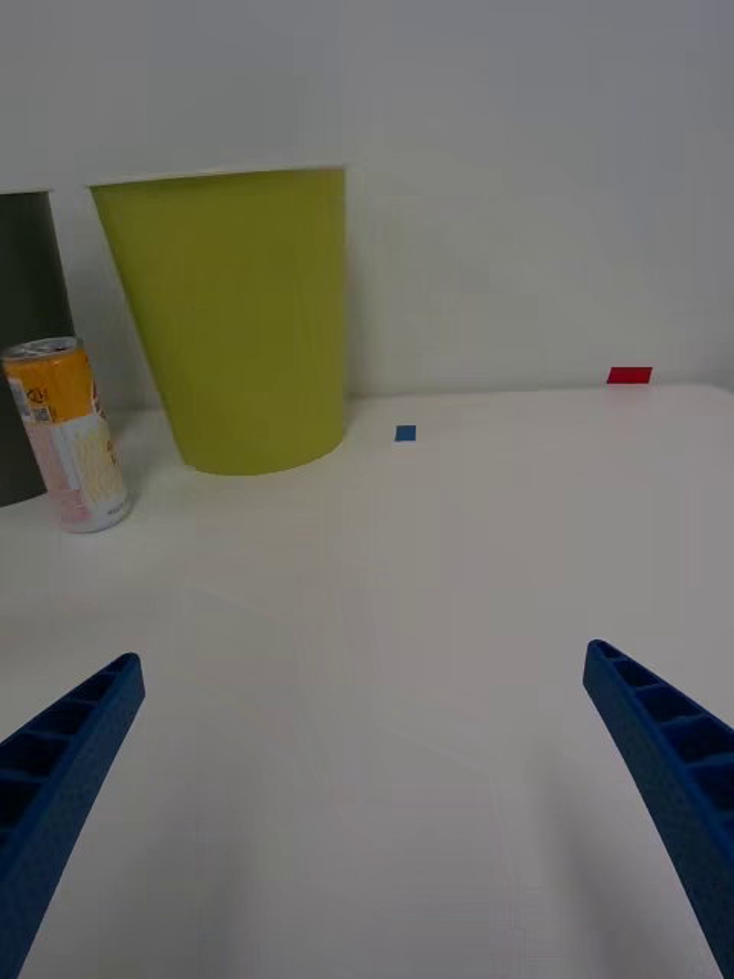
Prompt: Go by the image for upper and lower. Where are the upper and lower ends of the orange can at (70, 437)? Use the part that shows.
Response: (39, 340) and (99, 529)

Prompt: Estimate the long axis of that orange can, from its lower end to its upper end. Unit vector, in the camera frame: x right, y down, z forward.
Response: [-0.05, -0.87, -0.48]

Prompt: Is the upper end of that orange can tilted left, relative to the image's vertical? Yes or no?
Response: yes

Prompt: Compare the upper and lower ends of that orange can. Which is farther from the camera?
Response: lower

